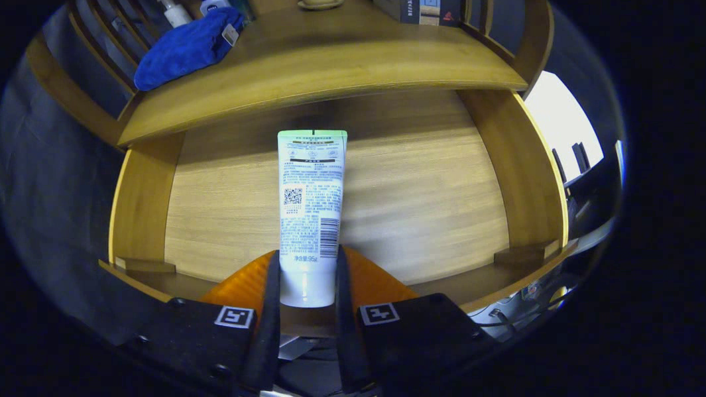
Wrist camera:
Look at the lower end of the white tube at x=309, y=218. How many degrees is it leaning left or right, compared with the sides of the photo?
3 degrees left
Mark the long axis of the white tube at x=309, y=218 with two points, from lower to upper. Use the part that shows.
x=304, y=306 and x=313, y=129
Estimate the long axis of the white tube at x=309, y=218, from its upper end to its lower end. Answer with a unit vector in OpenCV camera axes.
x=-0.02, y=1.00, z=-0.02
